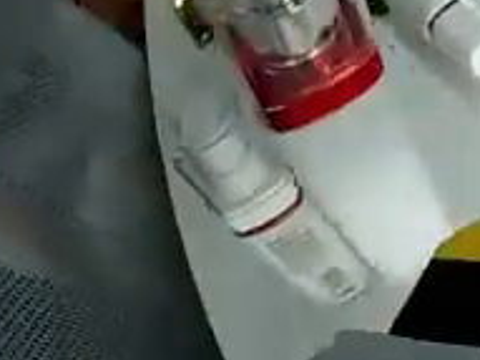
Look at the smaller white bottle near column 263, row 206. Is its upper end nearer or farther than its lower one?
nearer
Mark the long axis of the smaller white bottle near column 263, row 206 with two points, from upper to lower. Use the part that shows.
column 182, row 107 and column 355, row 295
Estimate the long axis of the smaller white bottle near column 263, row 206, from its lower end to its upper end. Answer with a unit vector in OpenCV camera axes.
x=-0.48, y=-0.52, z=-0.70
